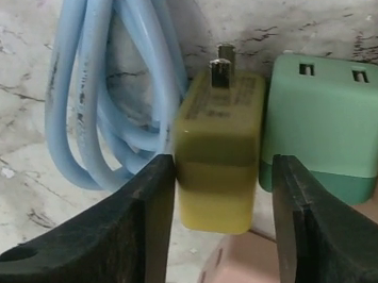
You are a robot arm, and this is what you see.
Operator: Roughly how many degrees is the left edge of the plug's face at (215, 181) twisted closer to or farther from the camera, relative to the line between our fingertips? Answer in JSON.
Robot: {"direction": "farther", "degrees": 5}
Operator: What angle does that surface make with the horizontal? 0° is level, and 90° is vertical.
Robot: 2 degrees
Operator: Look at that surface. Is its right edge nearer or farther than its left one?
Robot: nearer
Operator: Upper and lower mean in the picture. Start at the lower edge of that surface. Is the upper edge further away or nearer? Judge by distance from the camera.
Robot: nearer
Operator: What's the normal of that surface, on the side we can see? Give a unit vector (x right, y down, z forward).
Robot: (-0.18, 0.55, -0.81)
